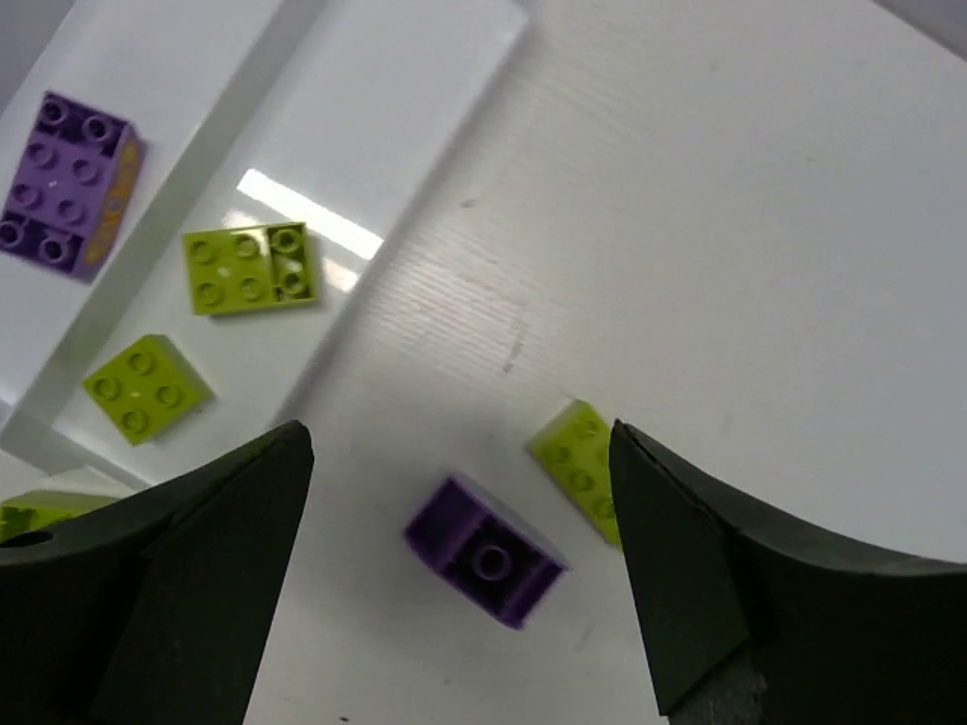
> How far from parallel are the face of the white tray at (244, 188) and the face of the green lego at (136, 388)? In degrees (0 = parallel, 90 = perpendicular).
1°.
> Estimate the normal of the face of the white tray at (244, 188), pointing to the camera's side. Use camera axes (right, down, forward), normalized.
[0.12, 0.03, -0.99]
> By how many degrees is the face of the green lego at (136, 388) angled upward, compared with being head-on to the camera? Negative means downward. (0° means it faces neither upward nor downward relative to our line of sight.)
-4
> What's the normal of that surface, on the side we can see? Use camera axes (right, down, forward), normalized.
[0.12, 0.02, -0.99]
